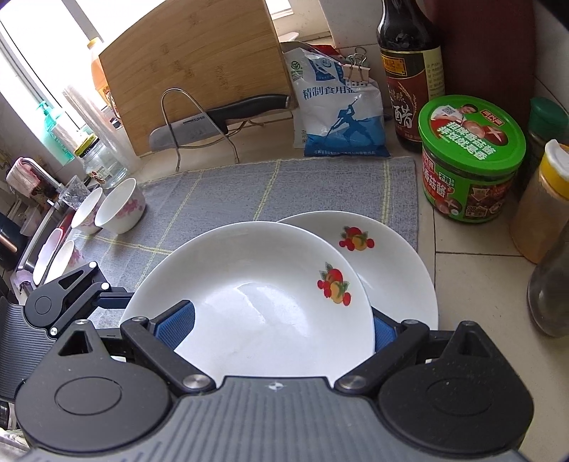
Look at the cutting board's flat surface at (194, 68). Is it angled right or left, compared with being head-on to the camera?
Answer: Left
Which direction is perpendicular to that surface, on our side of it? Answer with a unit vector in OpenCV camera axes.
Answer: (-0.32, 0.58, -0.75)
